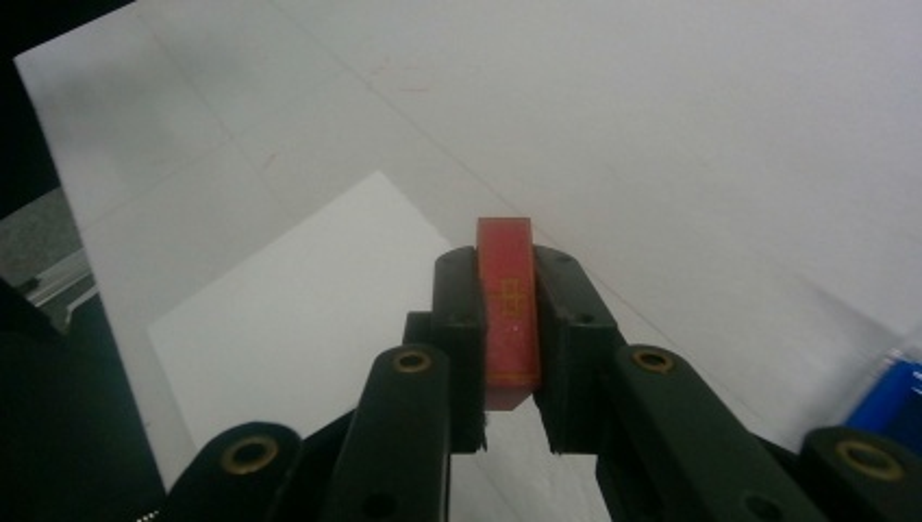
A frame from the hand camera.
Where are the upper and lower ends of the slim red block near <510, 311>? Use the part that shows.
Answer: <505, 217> and <515, 409>
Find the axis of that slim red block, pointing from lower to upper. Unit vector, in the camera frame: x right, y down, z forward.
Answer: (0.00, -0.86, 0.50)
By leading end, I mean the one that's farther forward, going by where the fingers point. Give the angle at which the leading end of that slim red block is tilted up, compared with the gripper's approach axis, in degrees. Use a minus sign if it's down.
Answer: 42
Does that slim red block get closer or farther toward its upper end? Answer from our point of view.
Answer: farther
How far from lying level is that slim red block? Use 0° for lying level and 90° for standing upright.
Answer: 1°
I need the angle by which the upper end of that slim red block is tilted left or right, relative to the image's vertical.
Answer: left by 3°
